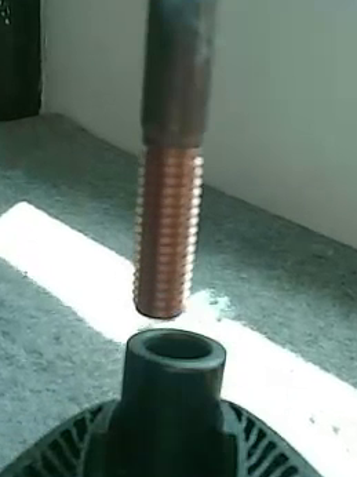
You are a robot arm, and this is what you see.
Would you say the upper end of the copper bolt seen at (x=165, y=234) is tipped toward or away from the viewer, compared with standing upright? Away
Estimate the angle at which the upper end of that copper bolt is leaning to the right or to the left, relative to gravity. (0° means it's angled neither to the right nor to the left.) 2 degrees left
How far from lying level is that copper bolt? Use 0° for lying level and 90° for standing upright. 80 degrees
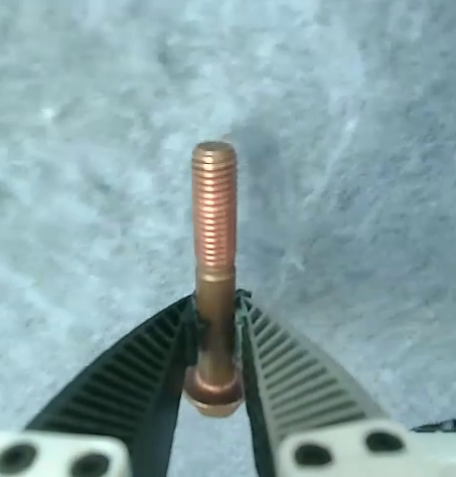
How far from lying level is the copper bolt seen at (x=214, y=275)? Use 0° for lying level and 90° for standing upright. 12 degrees
